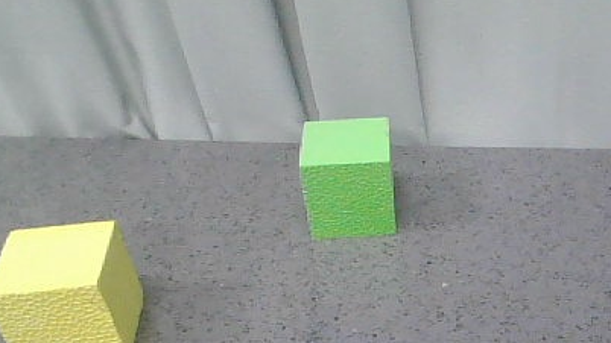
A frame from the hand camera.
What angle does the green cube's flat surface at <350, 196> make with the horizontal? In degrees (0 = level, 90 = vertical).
88 degrees
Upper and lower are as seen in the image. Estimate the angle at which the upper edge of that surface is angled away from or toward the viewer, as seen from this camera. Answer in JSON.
{"direction": "toward", "degrees": 35}
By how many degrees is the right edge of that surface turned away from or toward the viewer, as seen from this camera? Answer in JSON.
{"direction": "toward", "degrees": 1}
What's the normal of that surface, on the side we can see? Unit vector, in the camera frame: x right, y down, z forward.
x=-0.06, y=0.54, z=-0.84
